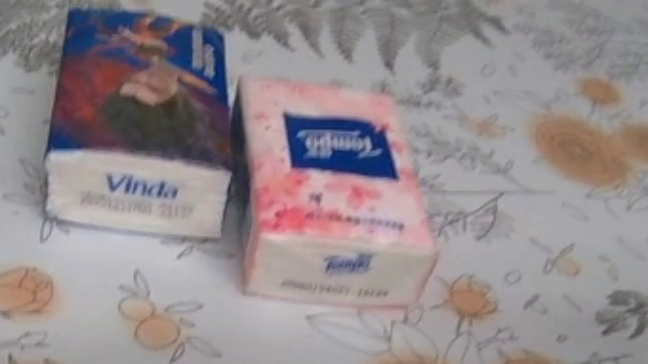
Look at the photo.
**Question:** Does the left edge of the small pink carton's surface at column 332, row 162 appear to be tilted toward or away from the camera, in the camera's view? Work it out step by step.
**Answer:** Normal (right, down, forward): [0.25, -0.78, -0.58]
Result: Toward

